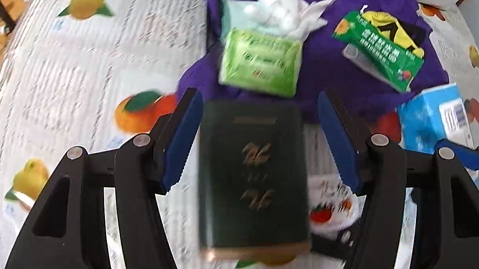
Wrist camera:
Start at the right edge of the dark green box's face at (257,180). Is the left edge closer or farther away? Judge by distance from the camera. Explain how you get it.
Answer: Normal (right, down, forward): x=0.14, y=-0.19, z=-0.97
Result: closer
